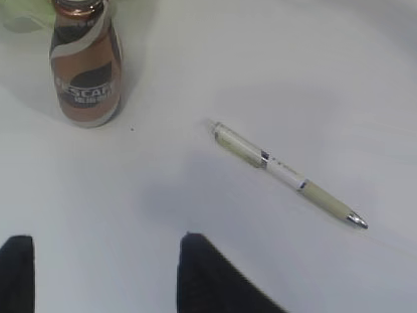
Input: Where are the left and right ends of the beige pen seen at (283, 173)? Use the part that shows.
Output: (208, 125) and (367, 227)
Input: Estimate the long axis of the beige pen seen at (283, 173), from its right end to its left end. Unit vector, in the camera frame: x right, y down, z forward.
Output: x=-0.82, y=-0.56, z=0.14
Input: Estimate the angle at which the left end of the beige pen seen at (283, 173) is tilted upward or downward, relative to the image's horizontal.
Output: 33 deg upward
